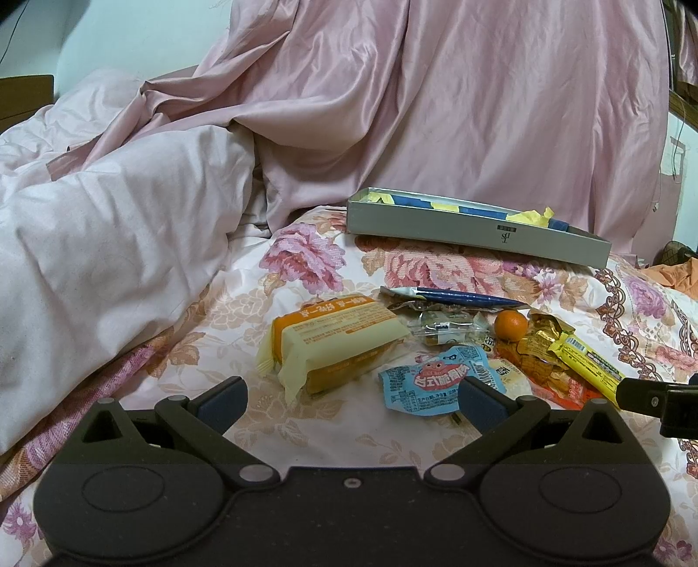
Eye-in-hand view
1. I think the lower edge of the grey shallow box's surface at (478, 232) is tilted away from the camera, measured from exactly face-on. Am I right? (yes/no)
Yes.
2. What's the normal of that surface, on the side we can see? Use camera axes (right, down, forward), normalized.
(-0.14, 0.46, -0.88)
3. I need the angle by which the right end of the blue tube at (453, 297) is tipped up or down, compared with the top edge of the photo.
Down by 7°.
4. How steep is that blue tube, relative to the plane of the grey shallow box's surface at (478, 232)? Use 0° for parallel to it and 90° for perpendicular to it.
1°.
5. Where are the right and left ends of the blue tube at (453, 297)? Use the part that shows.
(526, 306) and (380, 289)
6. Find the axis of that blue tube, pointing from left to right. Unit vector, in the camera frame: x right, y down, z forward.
(0.99, 0.10, -0.10)
